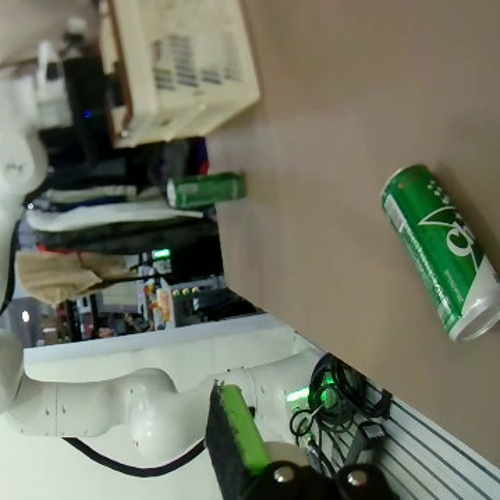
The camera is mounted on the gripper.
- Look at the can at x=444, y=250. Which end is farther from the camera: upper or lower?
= Upper.
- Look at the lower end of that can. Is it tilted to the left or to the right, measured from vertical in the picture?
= Right.
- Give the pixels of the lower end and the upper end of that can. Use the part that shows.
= x=484, y=332 and x=397, y=171
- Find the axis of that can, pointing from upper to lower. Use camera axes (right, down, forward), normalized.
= [0.26, 0.77, -0.59]
